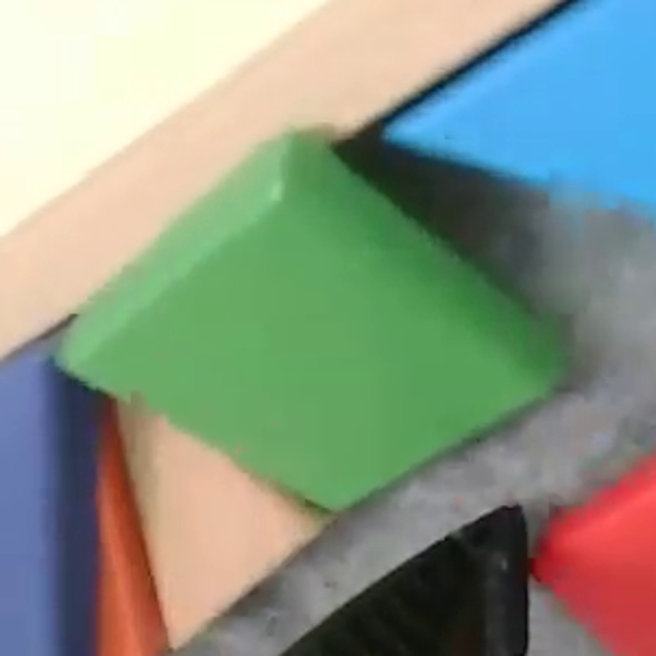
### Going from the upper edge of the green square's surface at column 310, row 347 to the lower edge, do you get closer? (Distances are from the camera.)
no

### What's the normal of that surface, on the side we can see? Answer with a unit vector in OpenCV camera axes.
x=-0.14, y=0.66, z=-0.74

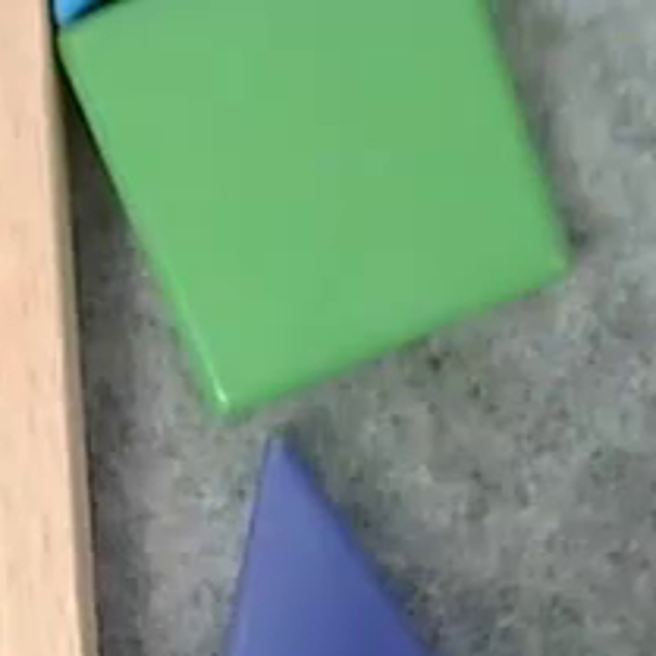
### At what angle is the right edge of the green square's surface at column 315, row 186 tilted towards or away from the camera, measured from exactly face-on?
towards the camera by 1°

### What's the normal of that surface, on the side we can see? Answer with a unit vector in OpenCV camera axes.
x=-0.01, y=-0.04, z=-1.00

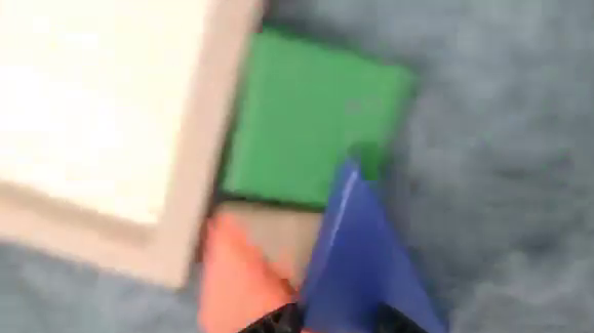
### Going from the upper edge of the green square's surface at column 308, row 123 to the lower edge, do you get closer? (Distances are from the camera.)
no

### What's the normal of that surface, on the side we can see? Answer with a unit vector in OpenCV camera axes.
x=-0.04, y=0.33, z=-0.94

